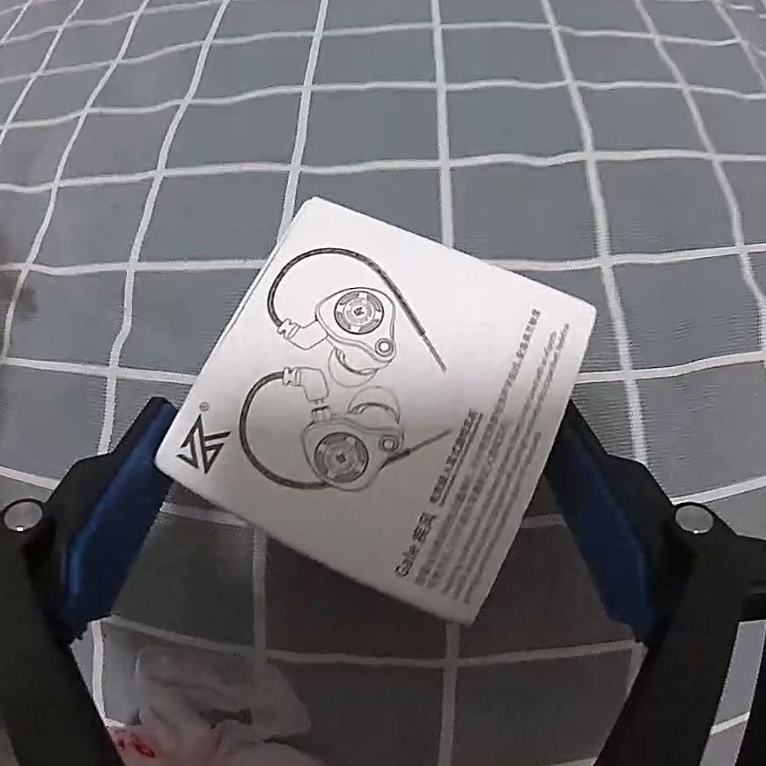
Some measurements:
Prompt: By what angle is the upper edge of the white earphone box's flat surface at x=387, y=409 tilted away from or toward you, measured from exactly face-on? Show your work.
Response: Normal (right, down, forward): (0.00, -0.23, -0.97)
Result: away by 11 degrees

